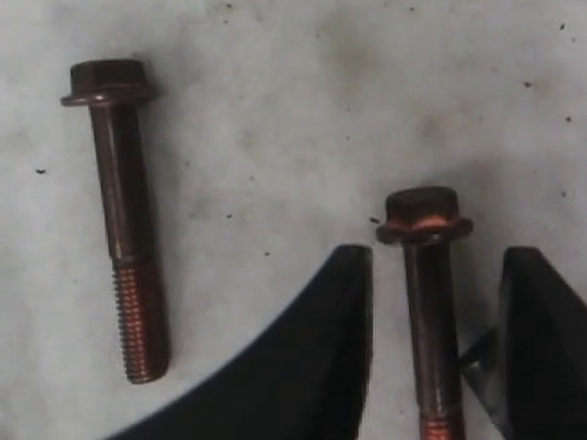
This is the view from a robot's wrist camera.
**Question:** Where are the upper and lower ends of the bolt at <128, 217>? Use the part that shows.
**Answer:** <105, 60> and <150, 381>

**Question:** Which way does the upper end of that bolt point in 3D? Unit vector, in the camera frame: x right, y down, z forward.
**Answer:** [-0.14, -0.98, -0.15]

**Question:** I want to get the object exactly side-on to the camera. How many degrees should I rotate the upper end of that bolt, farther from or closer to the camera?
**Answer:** turn it farther from the camera by 6 deg

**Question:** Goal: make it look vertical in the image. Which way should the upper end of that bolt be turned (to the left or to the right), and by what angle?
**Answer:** turn it right by 8 deg

